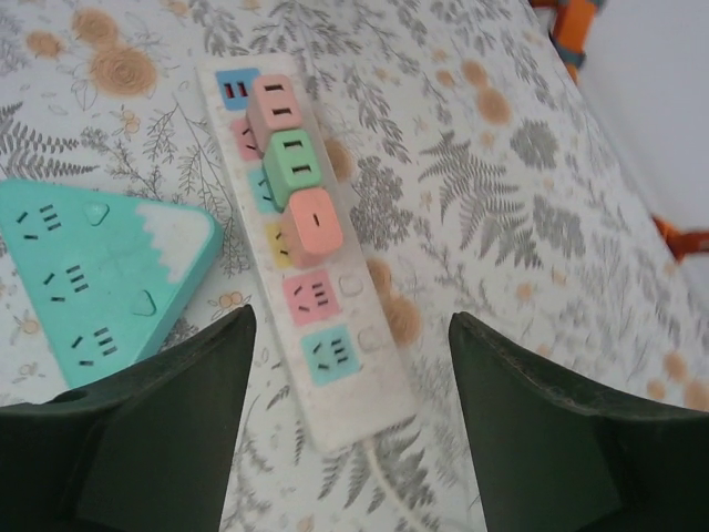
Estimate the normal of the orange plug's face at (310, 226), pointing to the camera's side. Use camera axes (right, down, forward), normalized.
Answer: x=0.33, y=-0.23, z=-0.92
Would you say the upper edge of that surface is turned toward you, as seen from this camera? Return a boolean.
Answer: False
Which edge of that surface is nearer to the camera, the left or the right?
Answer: The left edge.
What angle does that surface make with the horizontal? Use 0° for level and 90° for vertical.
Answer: 2°.
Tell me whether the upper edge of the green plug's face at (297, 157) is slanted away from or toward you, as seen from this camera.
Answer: Away from me.
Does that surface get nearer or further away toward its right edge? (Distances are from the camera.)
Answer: Further away.
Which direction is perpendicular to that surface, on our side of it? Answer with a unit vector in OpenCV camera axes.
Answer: x=0.34, y=-0.26, z=-0.90
